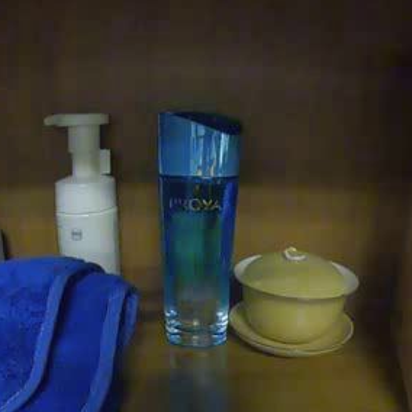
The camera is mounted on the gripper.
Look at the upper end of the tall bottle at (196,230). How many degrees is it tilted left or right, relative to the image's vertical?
0°
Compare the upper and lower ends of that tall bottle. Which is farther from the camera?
The lower end
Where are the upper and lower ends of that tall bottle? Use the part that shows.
(198,112) and (197,349)
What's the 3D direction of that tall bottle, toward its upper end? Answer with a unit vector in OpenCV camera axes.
(0.01, -0.97, -0.26)
